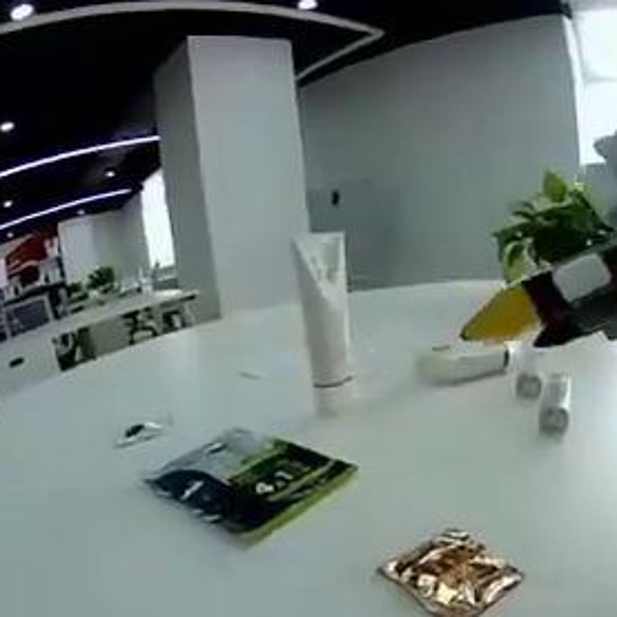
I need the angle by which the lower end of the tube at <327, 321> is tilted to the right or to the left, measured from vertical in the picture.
right by 6 degrees
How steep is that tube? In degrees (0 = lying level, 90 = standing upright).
88 degrees
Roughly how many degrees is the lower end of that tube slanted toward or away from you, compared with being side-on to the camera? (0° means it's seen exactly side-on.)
away by 9 degrees
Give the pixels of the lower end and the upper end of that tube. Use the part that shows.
<336, 412> and <317, 232>
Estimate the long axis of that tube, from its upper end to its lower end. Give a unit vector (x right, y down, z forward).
(0.12, 0.99, 0.12)
